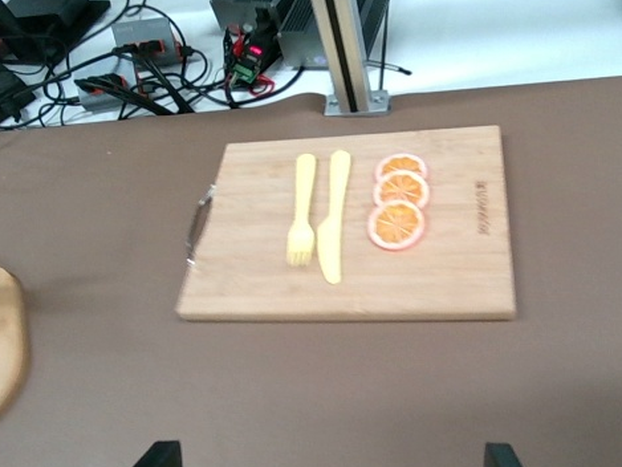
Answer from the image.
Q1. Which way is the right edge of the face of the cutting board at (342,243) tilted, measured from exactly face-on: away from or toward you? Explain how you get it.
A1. Normal (right, down, forward): x=-0.25, y=-0.58, z=-0.78
Result: toward me

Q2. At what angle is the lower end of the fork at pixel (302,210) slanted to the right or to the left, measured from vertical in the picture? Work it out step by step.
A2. Ends: lower (298,266); upper (306,154)
Result: to the left by 4 degrees

